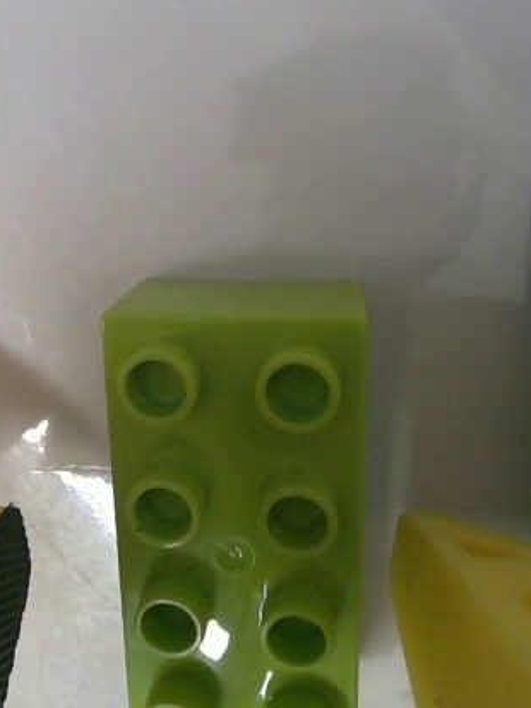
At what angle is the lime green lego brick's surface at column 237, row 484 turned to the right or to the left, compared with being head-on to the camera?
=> 8 degrees left
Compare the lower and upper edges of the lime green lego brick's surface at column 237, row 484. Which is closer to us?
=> upper
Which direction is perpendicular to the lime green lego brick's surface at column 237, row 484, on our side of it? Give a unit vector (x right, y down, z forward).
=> (-0.08, 0.32, -0.94)
